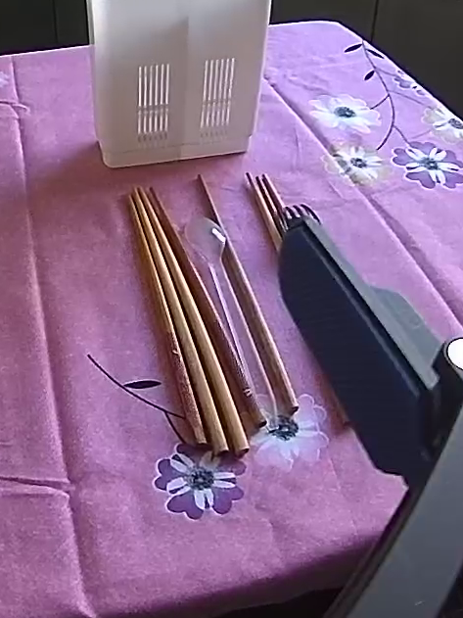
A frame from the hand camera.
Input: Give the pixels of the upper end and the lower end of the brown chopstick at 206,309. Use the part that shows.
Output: 151,187 and 258,430
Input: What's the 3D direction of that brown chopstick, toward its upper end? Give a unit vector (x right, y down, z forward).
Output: [-0.37, -0.75, 0.55]
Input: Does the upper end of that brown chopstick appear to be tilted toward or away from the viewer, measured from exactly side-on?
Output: Away
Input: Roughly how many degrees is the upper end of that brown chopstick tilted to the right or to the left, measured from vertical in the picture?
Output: Left by 24 degrees
